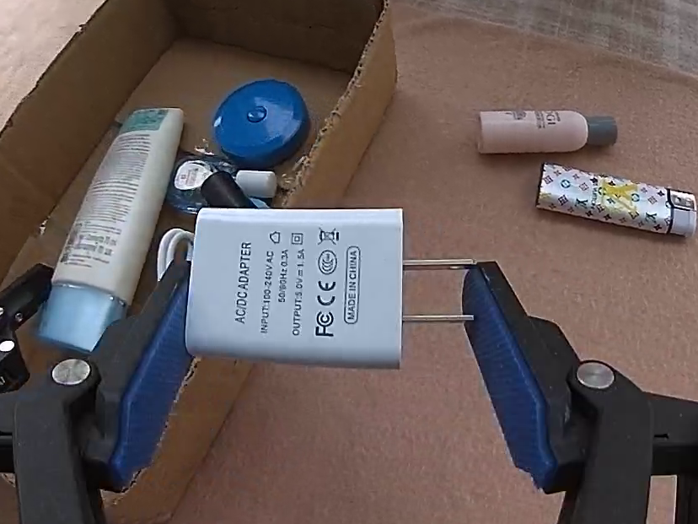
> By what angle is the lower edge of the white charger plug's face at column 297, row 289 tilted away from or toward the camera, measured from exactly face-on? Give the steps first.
Normal (right, down, forward): (-0.06, -0.20, -0.98)
Result: toward the camera by 9 deg
